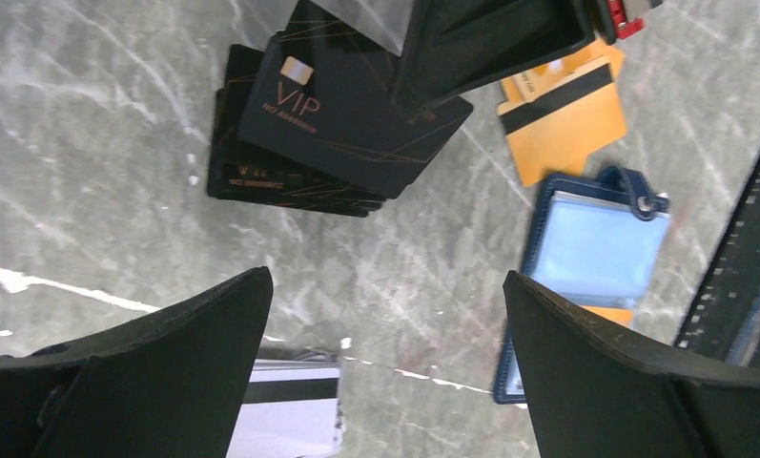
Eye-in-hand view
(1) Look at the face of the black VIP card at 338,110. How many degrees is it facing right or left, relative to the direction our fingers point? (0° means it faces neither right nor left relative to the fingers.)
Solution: 4 deg right.
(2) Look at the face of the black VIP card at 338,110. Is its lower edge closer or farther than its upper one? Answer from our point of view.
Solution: Farther.
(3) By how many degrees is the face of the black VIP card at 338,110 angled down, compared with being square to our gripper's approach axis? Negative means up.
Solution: -9
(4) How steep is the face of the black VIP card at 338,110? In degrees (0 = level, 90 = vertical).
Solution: 34 deg.
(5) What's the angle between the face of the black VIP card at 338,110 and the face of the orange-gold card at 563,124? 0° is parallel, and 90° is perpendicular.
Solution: 33 deg.
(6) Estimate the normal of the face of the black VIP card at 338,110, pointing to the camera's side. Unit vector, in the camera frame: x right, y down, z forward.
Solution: (0.01, 0.66, -0.75)
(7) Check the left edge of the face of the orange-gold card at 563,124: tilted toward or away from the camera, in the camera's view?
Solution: Toward.
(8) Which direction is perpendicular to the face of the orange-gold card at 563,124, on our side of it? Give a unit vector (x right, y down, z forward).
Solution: (0.24, 0.18, -0.95)
